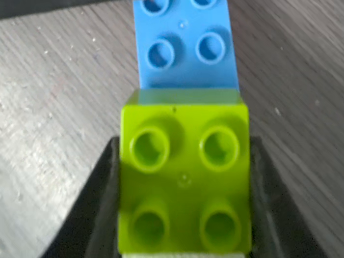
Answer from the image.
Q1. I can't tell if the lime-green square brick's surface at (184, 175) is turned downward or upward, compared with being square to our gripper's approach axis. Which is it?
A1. Up.

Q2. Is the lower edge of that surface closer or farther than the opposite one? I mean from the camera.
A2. Farther.

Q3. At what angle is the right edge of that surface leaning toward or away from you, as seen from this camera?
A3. Toward by 5 degrees.

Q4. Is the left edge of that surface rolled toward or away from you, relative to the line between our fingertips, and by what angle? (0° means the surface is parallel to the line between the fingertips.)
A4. Away by 3 degrees.

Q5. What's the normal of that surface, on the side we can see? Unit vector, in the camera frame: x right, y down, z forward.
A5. x=-0.13, y=0.21, z=-0.97

